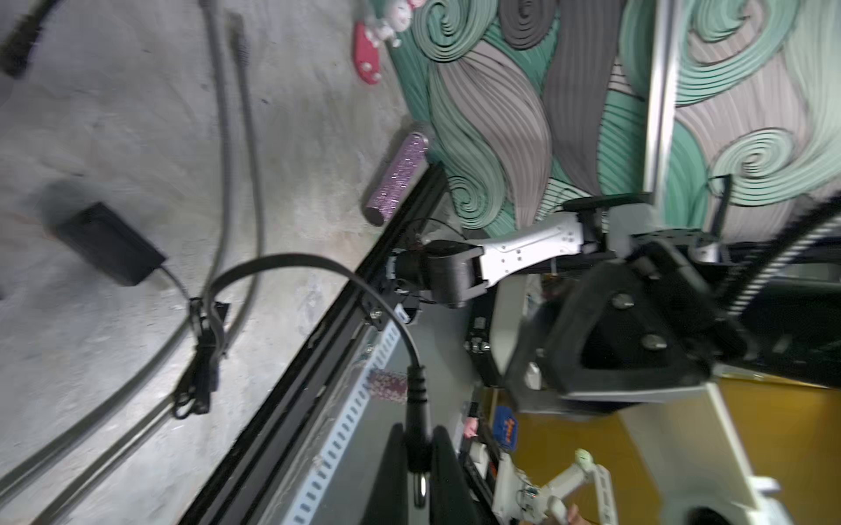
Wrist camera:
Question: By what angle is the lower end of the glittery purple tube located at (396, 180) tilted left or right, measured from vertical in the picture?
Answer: 29° left.

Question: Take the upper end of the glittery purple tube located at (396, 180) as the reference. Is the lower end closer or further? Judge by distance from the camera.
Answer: Closer.

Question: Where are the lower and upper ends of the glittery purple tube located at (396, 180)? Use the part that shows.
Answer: (372, 224) and (422, 133)

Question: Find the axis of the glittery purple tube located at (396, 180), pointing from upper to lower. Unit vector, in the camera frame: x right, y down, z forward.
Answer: x=-0.33, y=0.77, z=-0.55

